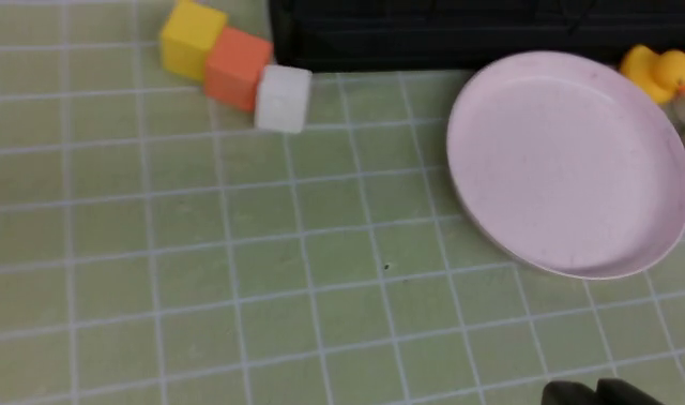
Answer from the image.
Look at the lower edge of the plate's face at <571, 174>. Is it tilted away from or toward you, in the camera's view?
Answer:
Toward me
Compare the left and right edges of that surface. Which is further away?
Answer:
The right edge
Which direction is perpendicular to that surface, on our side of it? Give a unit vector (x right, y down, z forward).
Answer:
(0.17, -0.45, -0.88)
